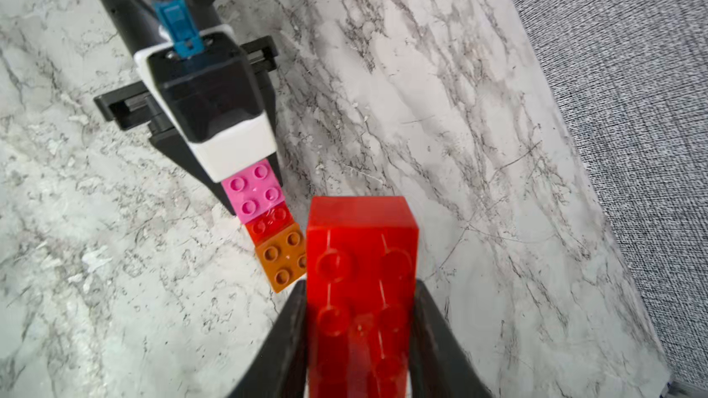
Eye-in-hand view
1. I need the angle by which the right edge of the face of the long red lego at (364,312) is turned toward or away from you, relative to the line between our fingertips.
away from me by 5 degrees
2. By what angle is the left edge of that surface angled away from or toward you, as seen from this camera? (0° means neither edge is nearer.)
toward me by 6 degrees
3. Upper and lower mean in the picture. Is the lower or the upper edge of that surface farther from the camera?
the lower edge
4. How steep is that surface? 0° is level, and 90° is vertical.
28 degrees
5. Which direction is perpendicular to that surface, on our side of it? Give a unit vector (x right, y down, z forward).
(0.05, 0.29, -0.96)
